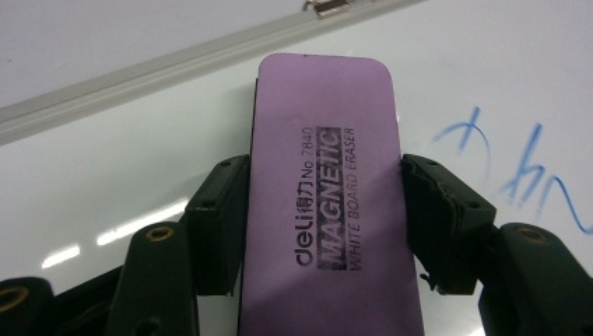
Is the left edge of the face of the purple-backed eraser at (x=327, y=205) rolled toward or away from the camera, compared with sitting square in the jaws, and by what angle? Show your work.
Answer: Normal (right, down, forward): (0.06, -0.38, -0.92)
Line between the fingertips: (1.00, 0.00, 0.00)
Result: 3° toward the camera
